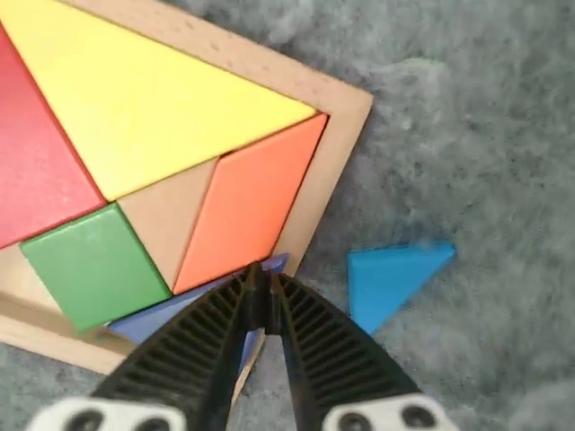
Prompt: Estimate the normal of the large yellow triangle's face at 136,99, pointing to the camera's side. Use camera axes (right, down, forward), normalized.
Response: [-0.01, 0.27, -0.96]

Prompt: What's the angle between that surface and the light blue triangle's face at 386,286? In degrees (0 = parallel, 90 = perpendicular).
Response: 1 degree

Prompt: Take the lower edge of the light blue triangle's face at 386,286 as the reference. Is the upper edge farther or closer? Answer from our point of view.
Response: closer

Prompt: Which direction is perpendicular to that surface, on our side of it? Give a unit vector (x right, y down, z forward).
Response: [-0.01, 0.25, -0.97]

